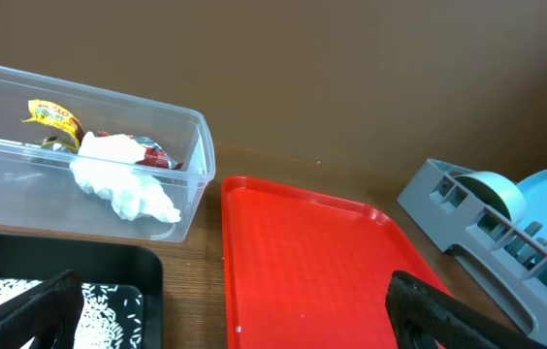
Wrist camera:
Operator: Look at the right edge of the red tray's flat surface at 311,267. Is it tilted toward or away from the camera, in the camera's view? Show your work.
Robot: Normal (right, down, forward): (0.34, -0.84, -0.43)
Result: Away
